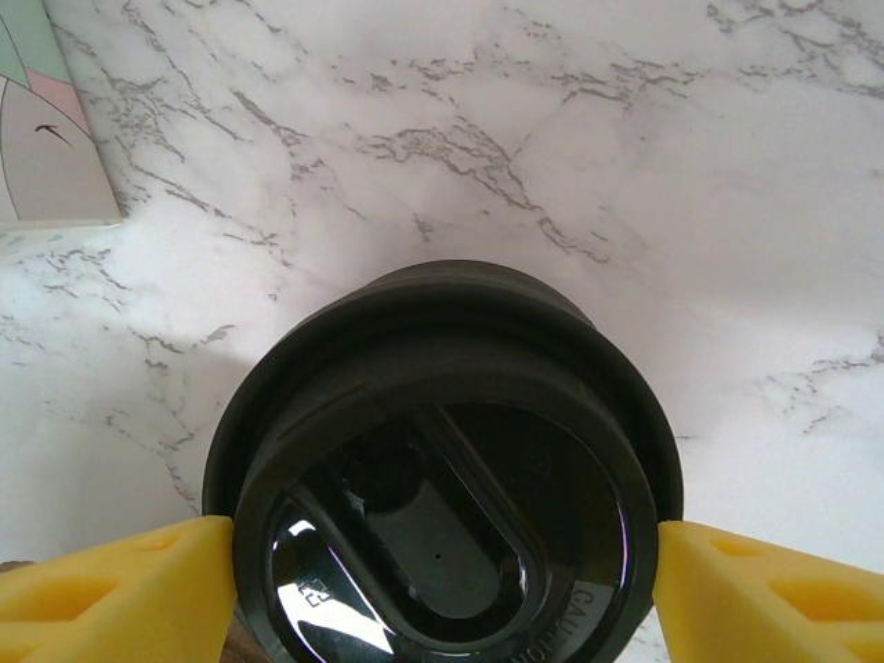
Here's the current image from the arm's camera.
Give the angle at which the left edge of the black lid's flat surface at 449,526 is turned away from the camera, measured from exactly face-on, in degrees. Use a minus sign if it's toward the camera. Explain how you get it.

Normal (right, down, forward): [0.07, 0.24, -0.97]
Result: -5

